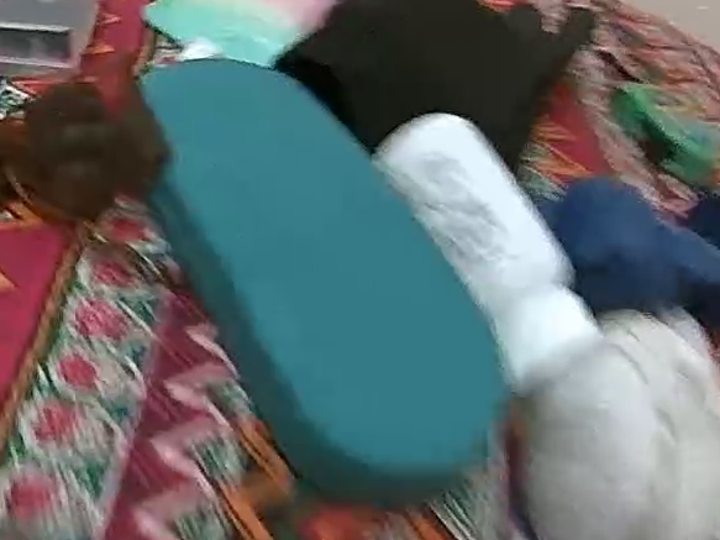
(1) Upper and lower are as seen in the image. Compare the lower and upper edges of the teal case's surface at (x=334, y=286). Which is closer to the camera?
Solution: Lower.
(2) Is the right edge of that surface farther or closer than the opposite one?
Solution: Farther.
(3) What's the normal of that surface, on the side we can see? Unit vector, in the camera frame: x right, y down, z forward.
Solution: [0.20, -0.64, -0.74]
